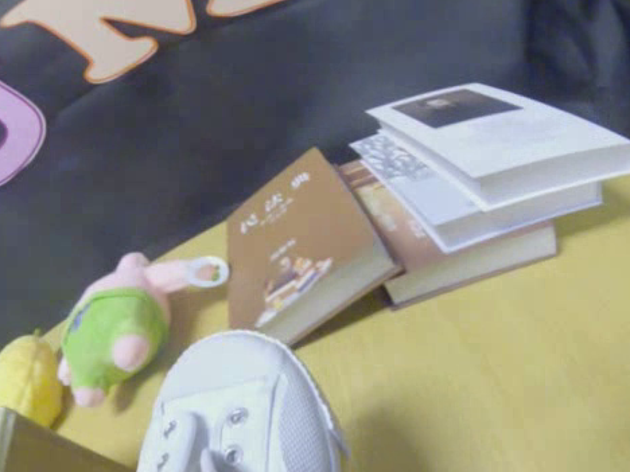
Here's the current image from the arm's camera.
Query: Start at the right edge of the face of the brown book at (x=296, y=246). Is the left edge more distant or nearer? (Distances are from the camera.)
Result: More distant
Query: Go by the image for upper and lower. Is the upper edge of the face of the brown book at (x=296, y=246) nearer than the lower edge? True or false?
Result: False
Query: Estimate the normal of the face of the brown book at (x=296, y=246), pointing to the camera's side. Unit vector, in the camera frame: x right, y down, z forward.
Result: x=-0.67, y=-0.58, z=-0.47
